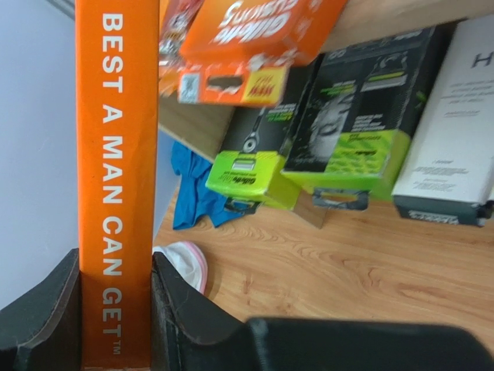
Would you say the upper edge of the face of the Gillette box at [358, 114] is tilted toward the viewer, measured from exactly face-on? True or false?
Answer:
False.
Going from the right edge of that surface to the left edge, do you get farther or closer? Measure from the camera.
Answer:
Farther.
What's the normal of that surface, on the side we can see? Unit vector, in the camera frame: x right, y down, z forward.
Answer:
[-0.61, -0.41, -0.68]
